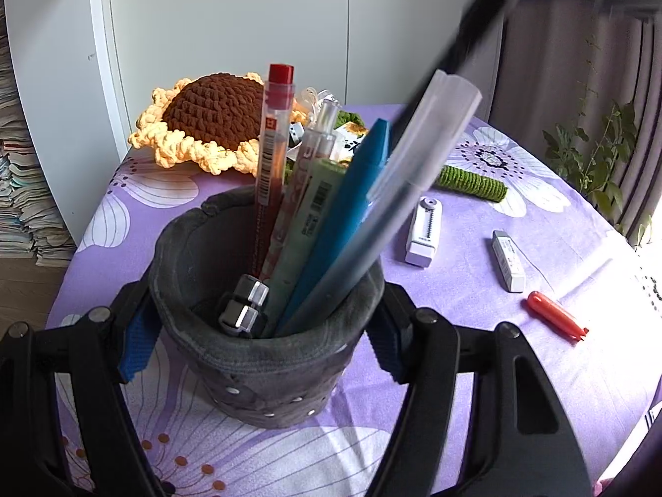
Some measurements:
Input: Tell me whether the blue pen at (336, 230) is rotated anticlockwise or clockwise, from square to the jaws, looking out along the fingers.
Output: clockwise
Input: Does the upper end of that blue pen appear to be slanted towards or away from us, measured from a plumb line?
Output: away from us
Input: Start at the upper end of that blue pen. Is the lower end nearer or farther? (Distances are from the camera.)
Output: farther
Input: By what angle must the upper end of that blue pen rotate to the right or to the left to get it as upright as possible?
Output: turn it to the left by 20 degrees
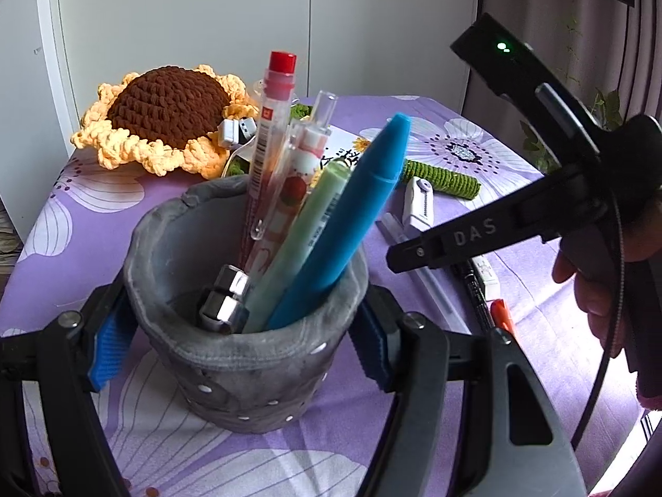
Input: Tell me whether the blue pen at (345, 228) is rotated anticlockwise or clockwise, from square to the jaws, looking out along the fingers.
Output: clockwise
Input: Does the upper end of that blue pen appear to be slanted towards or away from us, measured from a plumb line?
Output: away from us
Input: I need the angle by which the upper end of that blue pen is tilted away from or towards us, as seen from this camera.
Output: towards us by 29 degrees
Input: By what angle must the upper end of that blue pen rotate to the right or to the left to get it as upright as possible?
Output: turn it to the left by 17 degrees
